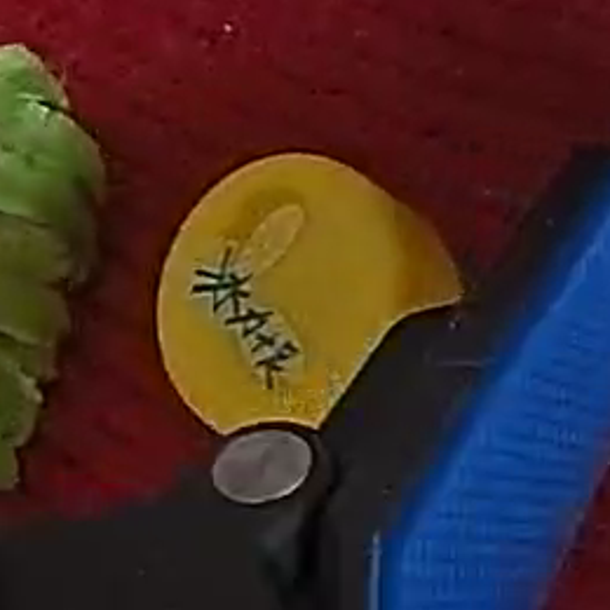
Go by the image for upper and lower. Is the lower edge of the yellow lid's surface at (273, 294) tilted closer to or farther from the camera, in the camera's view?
closer
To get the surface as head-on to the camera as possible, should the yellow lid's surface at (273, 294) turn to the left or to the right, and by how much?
turn it 35° right
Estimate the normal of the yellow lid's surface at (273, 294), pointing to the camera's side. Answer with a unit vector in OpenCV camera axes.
x=-0.53, y=-0.33, z=-0.78
